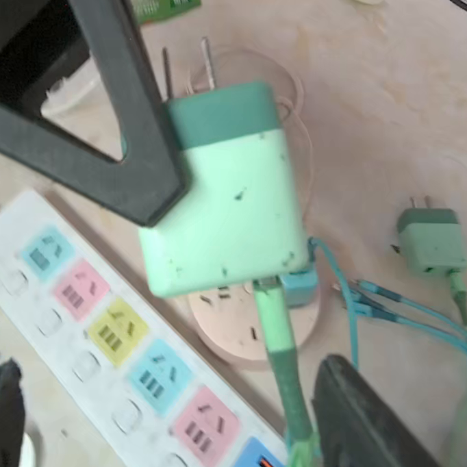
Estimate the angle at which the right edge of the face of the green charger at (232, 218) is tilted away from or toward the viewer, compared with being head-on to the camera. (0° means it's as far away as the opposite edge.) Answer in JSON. {"direction": "away", "degrees": 4}
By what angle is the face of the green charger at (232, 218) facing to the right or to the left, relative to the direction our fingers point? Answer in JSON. {"direction": "left", "degrees": 6}
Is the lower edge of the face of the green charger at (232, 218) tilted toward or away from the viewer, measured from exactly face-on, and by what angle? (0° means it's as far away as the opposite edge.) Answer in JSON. {"direction": "away", "degrees": 7}
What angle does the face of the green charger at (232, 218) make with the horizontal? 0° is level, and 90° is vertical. 33 deg
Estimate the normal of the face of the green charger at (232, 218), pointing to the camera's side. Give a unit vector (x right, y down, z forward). [0.07, 0.15, -0.99]
